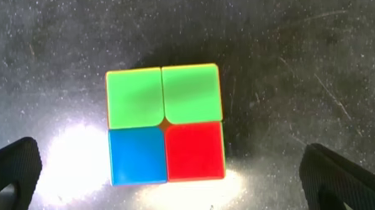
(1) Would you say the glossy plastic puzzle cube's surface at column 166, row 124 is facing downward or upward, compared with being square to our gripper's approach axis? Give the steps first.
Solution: Normal (right, down, forward): (0.04, 0.11, -0.99)
Fingers: (-0.03, -0.61, 0.79)
Result: Up.
